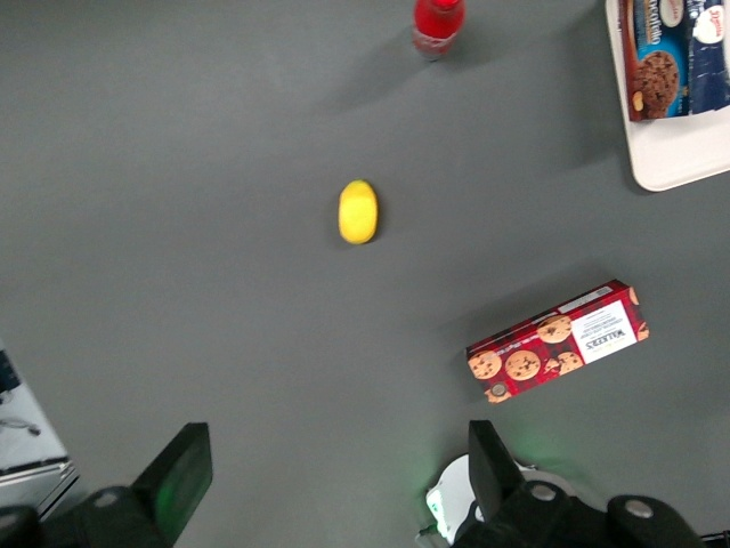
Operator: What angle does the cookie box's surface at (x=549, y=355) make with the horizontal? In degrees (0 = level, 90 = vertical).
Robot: 3°
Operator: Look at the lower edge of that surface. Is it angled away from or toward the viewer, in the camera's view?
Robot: away from the viewer
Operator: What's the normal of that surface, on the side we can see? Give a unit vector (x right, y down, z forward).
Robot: (-0.07, 0.28, -0.96)
